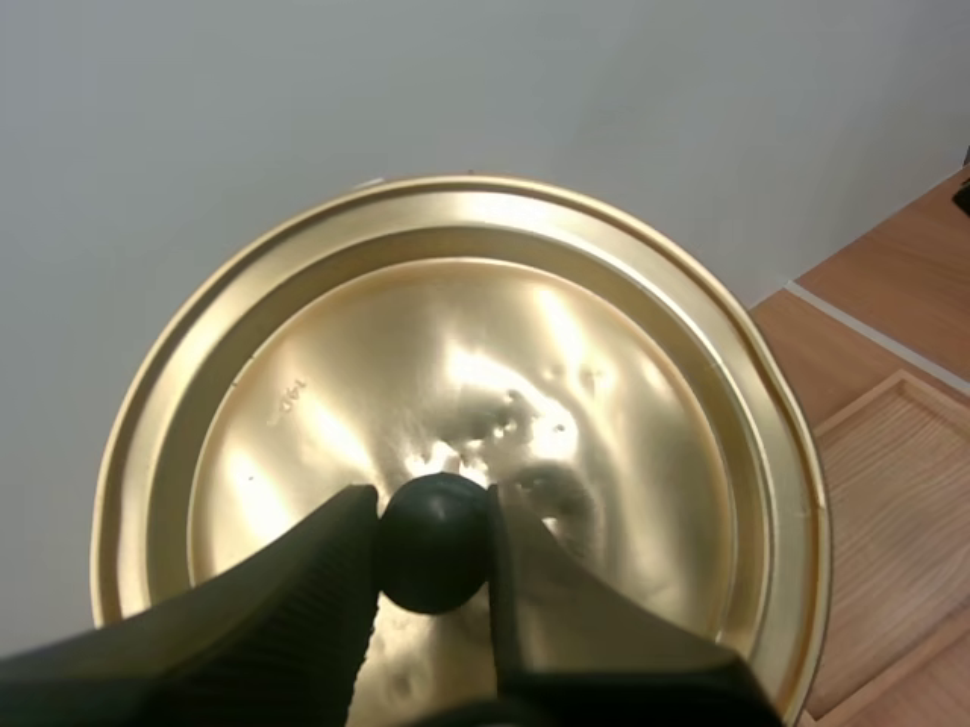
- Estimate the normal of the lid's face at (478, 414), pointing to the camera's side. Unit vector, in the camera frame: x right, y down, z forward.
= x=-0.09, y=-0.14, z=-0.99
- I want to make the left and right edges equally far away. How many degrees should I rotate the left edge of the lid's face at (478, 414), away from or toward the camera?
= Turn it toward the camera by 6°.
